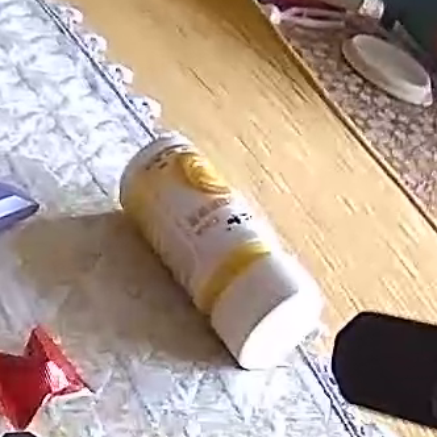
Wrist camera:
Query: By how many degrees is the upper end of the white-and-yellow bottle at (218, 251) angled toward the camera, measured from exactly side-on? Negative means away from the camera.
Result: -28
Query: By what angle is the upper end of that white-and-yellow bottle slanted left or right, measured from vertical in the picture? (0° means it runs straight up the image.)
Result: Left by 39 deg
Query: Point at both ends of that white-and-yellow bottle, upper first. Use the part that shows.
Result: (135, 154) and (297, 351)
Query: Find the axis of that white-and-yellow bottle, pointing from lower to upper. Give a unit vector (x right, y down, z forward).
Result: x=-0.59, y=-0.65, z=0.48
